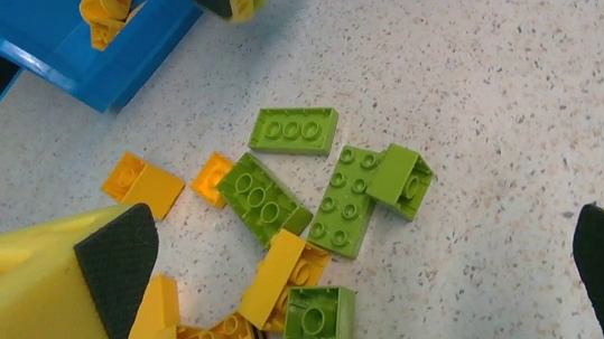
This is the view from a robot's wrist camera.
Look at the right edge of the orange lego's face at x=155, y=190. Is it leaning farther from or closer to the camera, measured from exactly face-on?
farther
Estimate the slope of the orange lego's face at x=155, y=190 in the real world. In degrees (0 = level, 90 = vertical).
89 degrees
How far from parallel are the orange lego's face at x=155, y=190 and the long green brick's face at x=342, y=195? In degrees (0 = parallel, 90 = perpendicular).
90 degrees
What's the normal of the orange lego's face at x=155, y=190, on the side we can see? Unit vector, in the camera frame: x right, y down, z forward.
(0.74, 0.29, -0.61)
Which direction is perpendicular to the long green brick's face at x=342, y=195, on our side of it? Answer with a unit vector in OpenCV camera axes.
(-0.50, -0.36, -0.79)
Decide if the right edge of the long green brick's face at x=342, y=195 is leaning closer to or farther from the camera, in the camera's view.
closer
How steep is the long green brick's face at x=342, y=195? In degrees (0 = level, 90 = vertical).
0 degrees
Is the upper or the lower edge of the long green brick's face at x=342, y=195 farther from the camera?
upper
